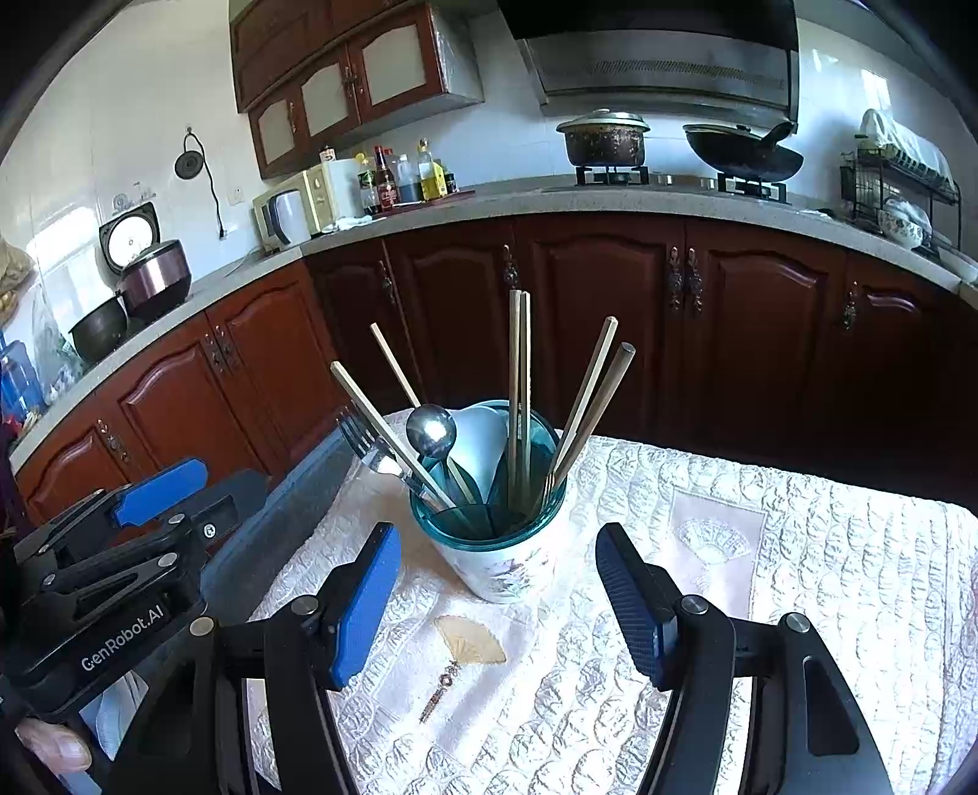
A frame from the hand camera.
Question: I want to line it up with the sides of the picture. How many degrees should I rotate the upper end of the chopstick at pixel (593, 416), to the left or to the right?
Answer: turn it left by 28 degrees

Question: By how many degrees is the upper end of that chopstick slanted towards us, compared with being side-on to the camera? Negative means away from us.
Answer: 38

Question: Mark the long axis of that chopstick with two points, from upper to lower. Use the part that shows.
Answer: (629, 344) and (553, 488)

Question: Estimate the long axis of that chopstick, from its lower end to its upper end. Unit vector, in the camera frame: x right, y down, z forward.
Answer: [0.21, -0.75, -0.63]

